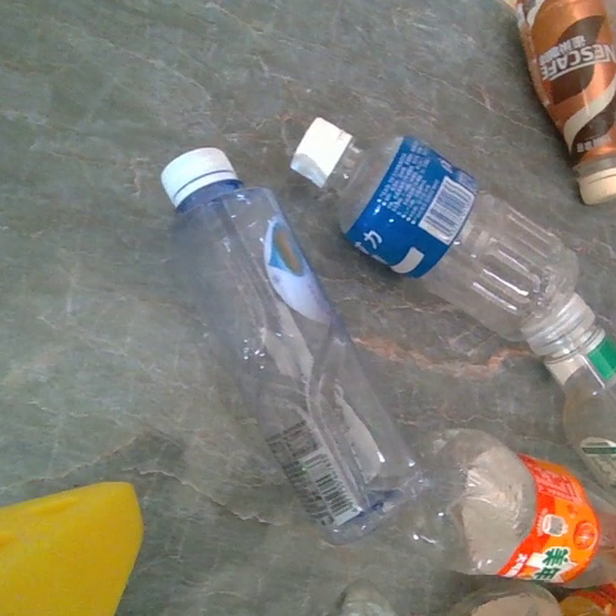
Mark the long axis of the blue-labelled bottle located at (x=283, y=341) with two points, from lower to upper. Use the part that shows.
(x=370, y=530) and (x=195, y=149)

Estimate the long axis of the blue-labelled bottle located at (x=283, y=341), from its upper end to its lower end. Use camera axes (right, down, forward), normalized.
x=0.42, y=0.90, z=-0.13

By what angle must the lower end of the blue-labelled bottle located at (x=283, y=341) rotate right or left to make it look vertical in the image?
turn it 25° left

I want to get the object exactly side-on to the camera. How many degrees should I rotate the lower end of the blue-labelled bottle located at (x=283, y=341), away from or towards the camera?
turn it 6° away from the camera

